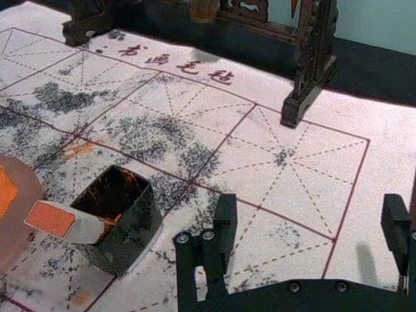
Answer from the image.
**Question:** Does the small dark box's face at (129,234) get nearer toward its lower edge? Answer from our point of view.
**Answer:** No

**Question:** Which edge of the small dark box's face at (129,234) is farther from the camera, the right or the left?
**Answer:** Right

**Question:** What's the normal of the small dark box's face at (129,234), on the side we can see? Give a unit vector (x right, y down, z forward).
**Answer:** [0.83, 0.40, -0.40]

